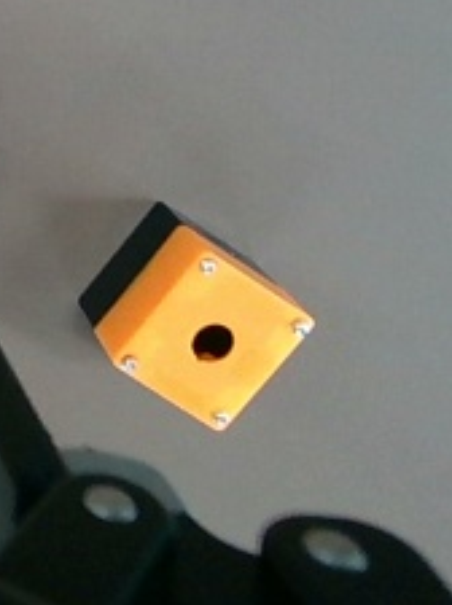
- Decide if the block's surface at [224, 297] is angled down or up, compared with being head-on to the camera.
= Down
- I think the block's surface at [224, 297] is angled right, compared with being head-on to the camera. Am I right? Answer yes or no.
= Yes
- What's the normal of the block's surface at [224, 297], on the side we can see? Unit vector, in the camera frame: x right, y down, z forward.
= x=0.36, y=0.44, z=-0.83
